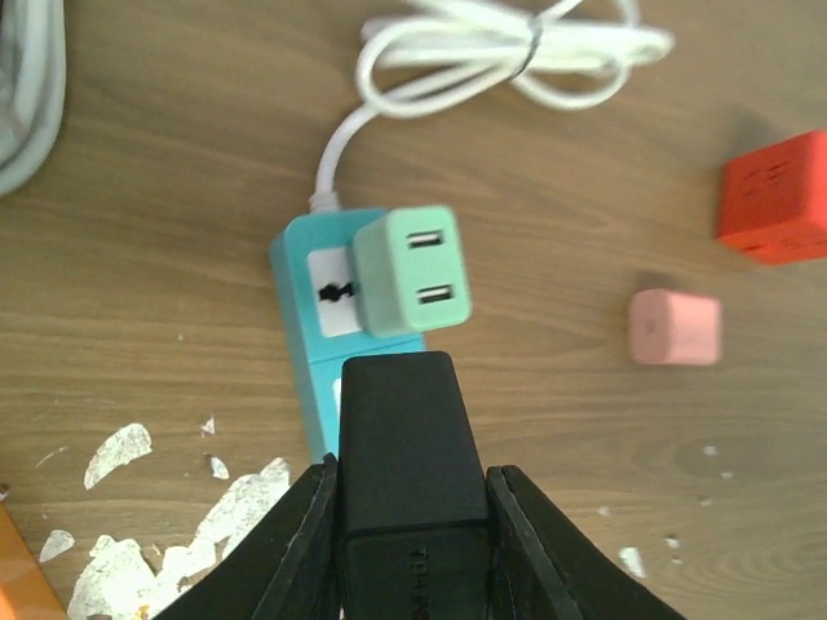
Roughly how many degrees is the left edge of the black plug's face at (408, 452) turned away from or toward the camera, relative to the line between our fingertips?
1 deg toward.
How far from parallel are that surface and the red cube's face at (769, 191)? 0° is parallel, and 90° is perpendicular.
64 deg.
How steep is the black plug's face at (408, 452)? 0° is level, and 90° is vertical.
57 deg.
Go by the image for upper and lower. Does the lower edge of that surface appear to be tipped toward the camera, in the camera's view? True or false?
True.
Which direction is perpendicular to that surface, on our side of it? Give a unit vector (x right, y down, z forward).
[0.00, -0.85, -0.52]
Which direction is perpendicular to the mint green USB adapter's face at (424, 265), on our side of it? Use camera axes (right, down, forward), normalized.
[0.39, -0.09, -0.92]
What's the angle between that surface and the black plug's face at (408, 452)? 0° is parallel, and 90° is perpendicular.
56 deg.
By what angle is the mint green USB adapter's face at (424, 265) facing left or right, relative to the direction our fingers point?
26 deg right.
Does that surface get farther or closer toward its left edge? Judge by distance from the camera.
Closer.
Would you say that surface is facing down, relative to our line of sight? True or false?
False.
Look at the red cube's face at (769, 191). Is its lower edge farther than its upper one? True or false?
False.
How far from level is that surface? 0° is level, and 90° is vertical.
89 deg.
